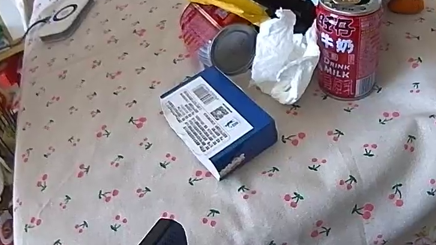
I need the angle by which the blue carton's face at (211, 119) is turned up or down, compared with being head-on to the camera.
up by 42°
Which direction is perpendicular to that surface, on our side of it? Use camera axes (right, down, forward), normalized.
(-0.23, -0.64, -0.73)
